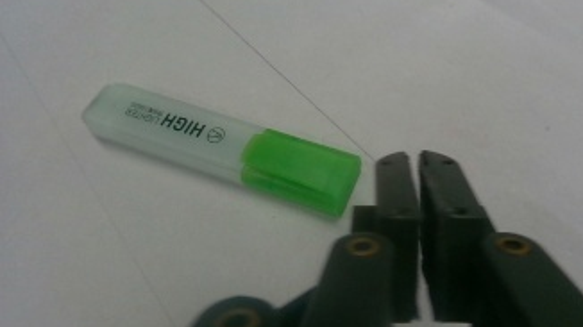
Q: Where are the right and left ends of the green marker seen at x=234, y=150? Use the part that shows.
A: x=353, y=189 and x=88, y=102
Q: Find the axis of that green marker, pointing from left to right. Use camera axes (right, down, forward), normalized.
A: [0.86, 0.28, -0.43]
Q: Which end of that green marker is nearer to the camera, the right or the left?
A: right
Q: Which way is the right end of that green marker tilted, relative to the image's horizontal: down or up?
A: down
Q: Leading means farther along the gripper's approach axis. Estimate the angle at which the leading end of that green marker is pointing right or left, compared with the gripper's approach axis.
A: left by 71 deg
